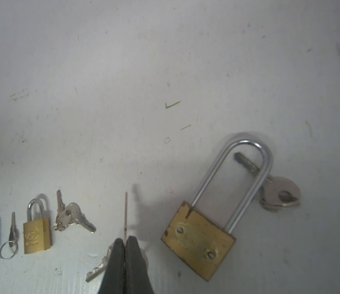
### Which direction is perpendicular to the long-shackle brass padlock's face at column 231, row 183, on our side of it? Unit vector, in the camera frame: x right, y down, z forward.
[-0.18, -0.24, -0.95]

